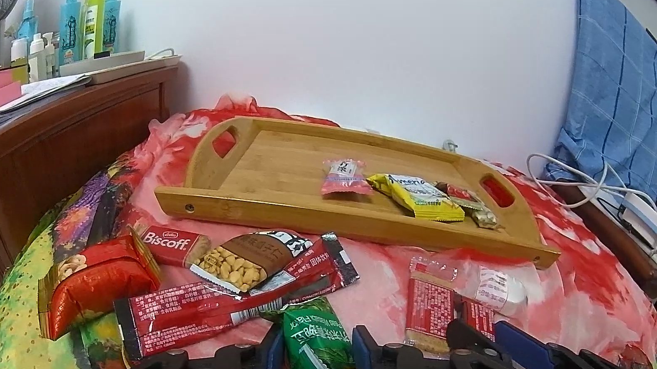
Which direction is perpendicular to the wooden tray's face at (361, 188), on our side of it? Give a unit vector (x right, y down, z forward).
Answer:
x=0.15, y=-0.92, z=-0.35
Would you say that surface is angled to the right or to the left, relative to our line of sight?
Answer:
To the right.
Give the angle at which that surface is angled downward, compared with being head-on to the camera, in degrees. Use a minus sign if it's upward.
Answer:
-69
